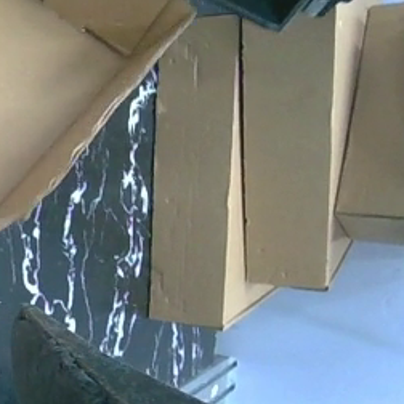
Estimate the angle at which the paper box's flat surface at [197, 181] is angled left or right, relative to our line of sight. 13° left
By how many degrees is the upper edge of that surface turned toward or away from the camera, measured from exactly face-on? 5° toward the camera
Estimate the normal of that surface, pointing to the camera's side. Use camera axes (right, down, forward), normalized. [-0.21, 0.11, -0.97]
